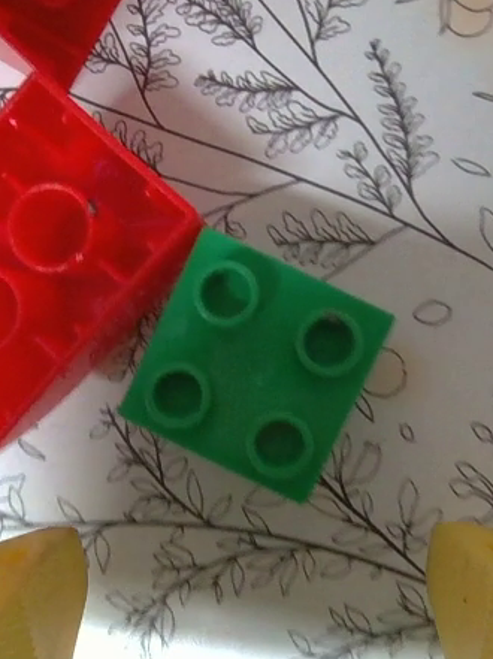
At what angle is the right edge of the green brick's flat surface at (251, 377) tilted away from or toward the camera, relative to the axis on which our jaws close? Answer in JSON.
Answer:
{"direction": "toward", "degrees": 5}
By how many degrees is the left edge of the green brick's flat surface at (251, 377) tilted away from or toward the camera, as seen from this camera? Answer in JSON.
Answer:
{"direction": "away", "degrees": 5}
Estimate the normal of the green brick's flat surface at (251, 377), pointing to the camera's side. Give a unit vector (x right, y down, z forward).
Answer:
x=-0.09, y=0.02, z=-1.00
